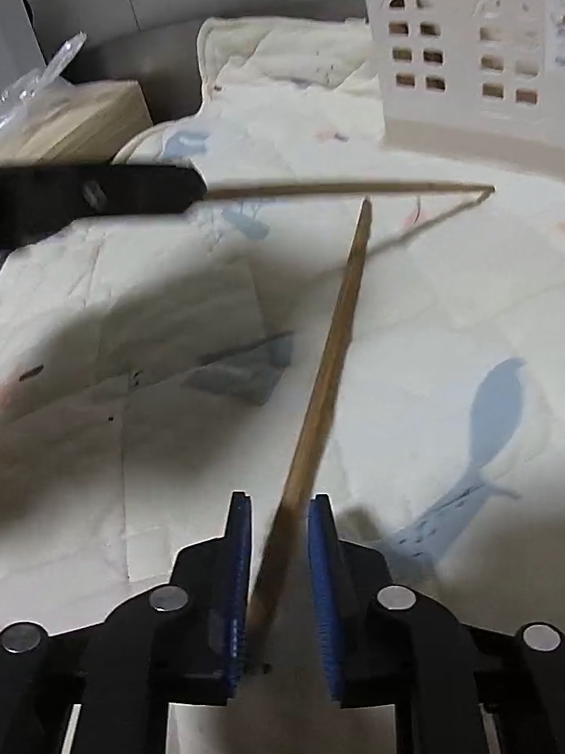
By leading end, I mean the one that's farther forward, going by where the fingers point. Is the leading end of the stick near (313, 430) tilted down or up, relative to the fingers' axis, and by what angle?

up by 36°

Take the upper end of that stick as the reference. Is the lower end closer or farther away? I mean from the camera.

closer

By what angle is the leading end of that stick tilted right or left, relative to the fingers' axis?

right by 19°

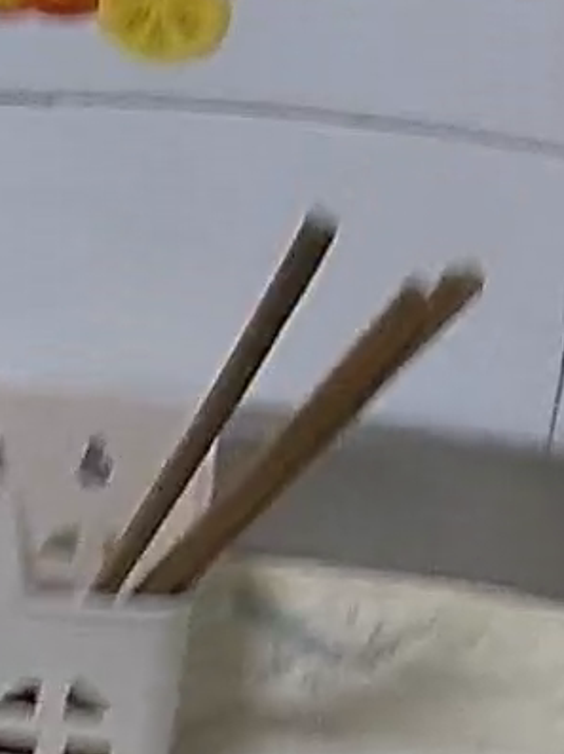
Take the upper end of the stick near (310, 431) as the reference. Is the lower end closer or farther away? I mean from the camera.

farther away

